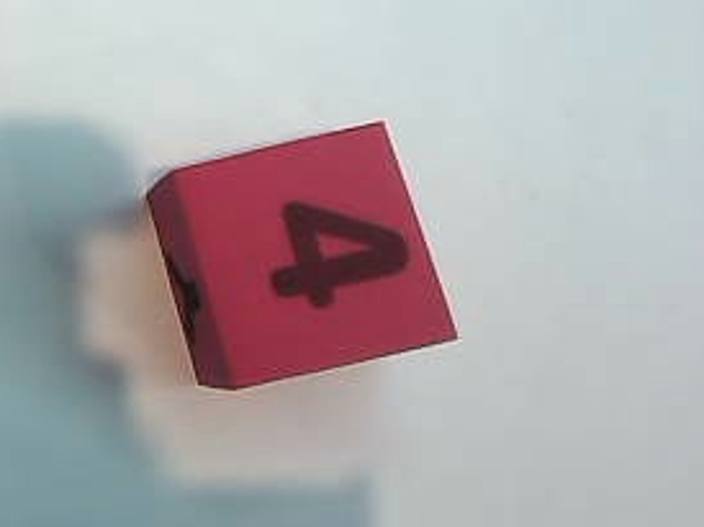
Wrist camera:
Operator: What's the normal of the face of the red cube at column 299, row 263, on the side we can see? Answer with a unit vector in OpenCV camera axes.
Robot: (0.28, -0.09, -0.96)
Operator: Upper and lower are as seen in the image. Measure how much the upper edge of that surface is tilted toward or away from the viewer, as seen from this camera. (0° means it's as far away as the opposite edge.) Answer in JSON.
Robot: {"direction": "away", "degrees": 5}
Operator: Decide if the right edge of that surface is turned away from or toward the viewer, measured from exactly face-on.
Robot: Away
